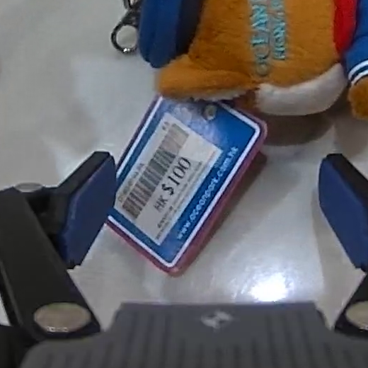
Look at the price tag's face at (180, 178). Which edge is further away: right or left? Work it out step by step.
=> Normal (right, down, forward): [-0.38, 0.10, -0.92]
Result: left
